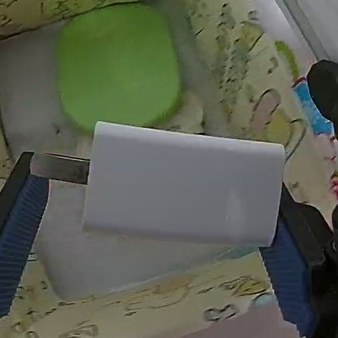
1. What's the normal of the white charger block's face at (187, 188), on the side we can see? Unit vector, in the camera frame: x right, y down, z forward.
(0.11, 0.05, -0.99)
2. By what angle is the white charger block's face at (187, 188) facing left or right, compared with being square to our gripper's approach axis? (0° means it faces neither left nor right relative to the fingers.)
2° right
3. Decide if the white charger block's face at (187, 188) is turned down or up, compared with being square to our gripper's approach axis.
Up
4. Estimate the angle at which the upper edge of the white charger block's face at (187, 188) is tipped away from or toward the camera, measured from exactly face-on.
5° toward
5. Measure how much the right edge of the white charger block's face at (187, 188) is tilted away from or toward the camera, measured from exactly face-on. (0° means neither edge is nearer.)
9° away
